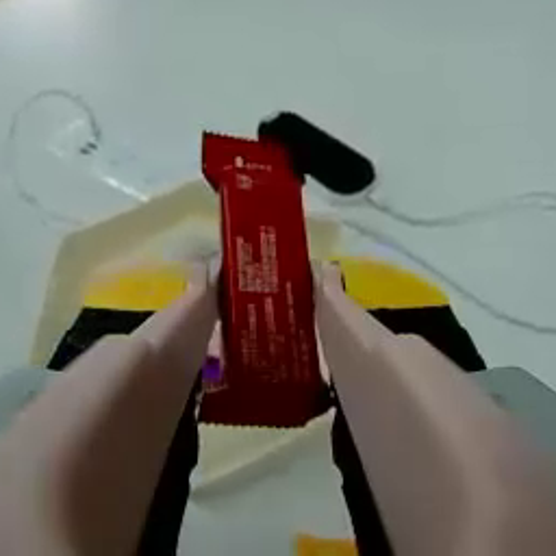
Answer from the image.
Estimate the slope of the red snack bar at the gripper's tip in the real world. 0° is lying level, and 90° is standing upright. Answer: 6°.
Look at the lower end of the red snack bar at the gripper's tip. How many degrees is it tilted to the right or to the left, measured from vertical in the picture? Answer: 4° right.
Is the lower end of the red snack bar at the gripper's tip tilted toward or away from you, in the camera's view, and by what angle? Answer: 27° toward.
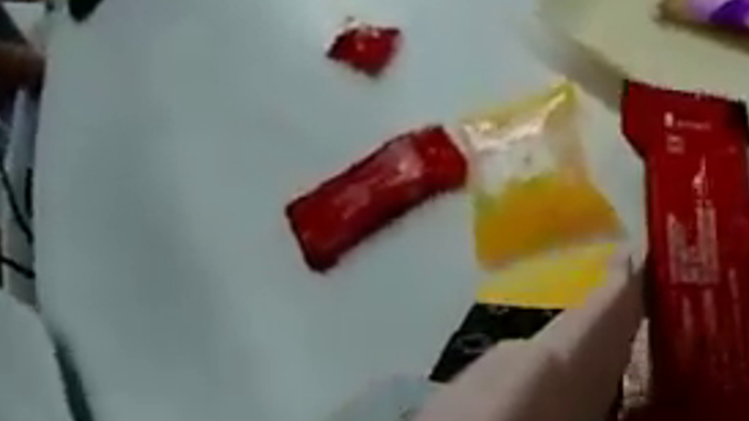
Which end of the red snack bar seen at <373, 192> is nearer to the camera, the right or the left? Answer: Right.
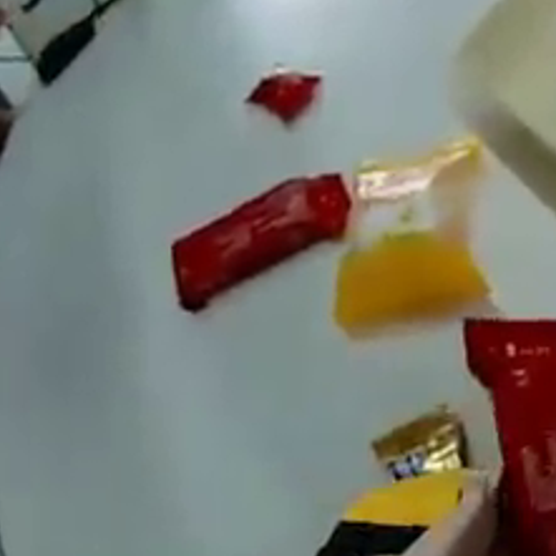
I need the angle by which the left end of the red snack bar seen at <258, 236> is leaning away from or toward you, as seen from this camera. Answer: 20° away.
